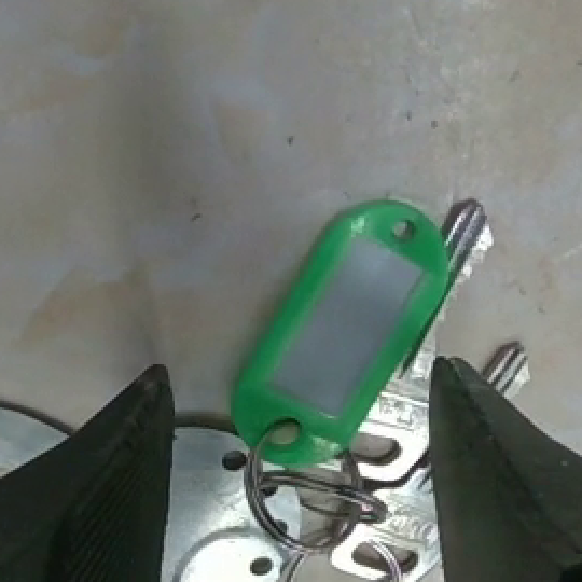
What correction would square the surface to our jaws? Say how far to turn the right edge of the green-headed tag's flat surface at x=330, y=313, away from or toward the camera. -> turn it toward the camera by 11°
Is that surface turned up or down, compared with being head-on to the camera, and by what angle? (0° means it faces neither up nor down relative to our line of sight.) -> down by 24°
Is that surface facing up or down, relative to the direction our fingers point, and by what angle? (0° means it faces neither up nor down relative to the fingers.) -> up by 30°
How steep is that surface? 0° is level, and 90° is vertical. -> 5°
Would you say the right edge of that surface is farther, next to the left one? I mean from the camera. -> yes
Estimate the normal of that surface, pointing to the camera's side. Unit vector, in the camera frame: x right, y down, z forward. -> [0.17, 0.37, -0.91]
